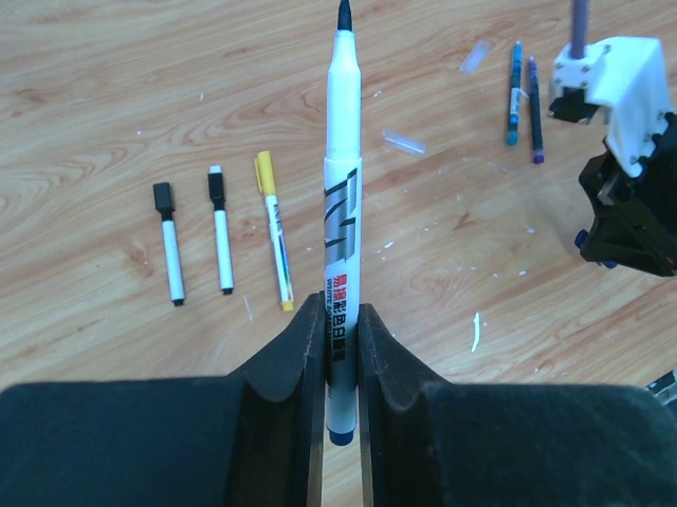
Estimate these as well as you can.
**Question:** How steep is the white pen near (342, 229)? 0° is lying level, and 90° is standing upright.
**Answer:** 34°

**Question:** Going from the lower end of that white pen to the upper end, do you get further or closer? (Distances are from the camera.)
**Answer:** closer

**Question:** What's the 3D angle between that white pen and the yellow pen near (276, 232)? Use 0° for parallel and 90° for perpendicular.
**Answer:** 36°

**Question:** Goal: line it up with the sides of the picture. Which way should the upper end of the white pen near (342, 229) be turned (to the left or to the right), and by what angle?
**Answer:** 0°

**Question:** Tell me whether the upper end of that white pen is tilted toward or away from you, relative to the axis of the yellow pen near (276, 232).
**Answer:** toward

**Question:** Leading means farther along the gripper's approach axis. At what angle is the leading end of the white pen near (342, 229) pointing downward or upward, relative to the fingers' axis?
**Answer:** 61° up

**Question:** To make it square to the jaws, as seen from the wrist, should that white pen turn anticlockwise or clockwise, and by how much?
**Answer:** turn it 1° clockwise

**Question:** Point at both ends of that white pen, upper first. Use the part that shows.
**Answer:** (342, 0) and (343, 445)

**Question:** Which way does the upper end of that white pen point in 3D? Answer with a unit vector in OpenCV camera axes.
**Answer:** [0.00, -0.94, -0.35]

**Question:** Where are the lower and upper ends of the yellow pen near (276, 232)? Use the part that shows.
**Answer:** (290, 311) and (262, 151)

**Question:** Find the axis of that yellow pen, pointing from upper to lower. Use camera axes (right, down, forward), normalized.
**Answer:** [0.20, 0.95, -0.22]

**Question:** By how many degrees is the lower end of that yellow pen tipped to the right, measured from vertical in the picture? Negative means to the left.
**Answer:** 10

